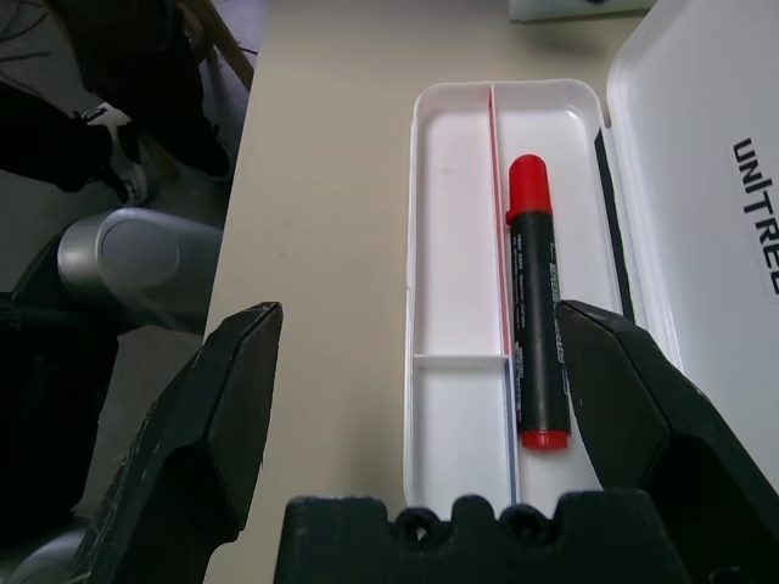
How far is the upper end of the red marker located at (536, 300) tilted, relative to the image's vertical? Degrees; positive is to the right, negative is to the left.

-3

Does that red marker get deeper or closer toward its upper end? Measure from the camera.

deeper

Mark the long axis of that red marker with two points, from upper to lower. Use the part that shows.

(528, 154) and (543, 449)

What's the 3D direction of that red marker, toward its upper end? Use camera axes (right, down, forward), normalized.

[0.08, -0.91, 0.41]

